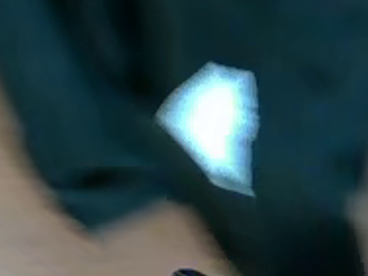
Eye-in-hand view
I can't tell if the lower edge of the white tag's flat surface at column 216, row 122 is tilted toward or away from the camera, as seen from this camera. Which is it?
away
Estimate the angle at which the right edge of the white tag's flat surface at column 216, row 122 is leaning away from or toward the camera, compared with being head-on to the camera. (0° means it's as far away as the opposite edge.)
away by 49 degrees
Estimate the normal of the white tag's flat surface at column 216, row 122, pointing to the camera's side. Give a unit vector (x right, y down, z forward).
x=0.72, y=0.19, z=-0.67
